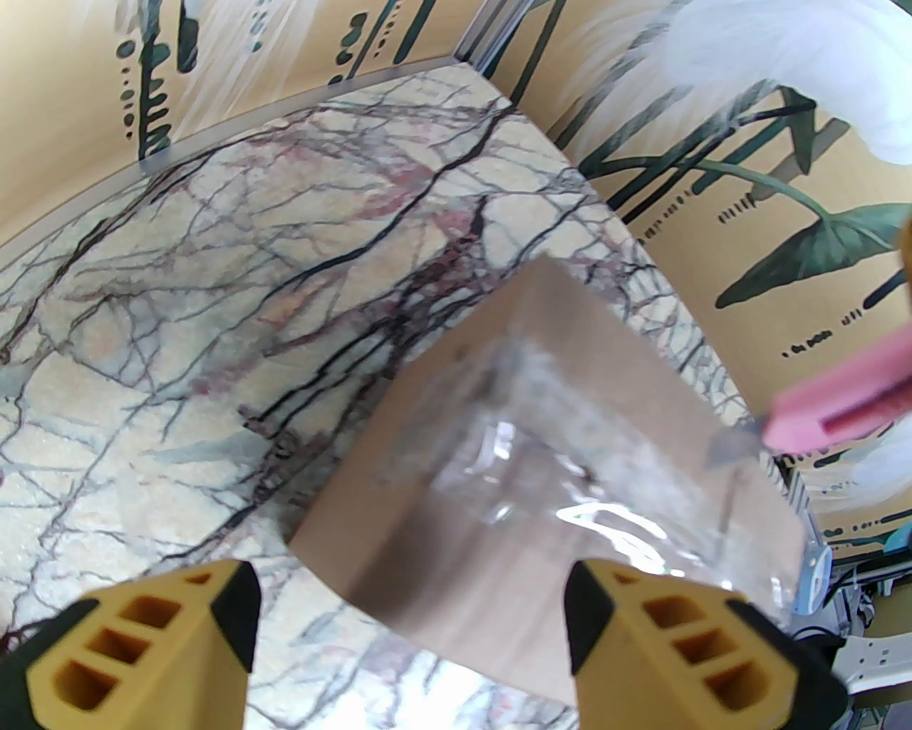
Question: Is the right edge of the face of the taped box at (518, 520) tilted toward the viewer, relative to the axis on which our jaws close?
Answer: Nope

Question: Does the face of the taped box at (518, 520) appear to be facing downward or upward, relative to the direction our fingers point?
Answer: Up

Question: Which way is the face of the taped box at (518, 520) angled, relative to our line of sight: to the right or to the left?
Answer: Right

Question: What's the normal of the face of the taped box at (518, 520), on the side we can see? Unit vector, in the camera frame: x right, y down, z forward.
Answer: x=0.35, y=-0.21, z=-0.91

